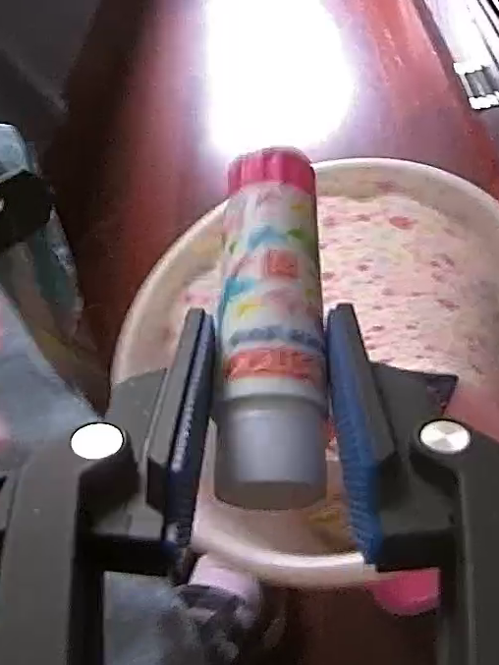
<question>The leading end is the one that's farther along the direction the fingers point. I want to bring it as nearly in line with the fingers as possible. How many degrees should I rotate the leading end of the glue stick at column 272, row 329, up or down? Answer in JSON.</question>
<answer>{"turn": "down", "degrees": 29}</answer>
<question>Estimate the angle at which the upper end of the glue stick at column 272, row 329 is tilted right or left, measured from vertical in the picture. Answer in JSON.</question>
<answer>{"direction": "none", "degrees": 0}</answer>
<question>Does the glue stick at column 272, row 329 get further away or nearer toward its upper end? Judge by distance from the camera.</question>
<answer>further away</answer>
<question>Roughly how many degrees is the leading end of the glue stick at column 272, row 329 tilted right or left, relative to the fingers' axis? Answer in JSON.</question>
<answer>{"direction": "none", "degrees": 0}</answer>
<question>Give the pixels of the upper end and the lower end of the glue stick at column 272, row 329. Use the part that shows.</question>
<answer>column 272, row 148 and column 272, row 509</answer>
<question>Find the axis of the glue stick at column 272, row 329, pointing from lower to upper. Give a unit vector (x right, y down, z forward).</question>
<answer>[0.02, -0.86, 0.51]</answer>
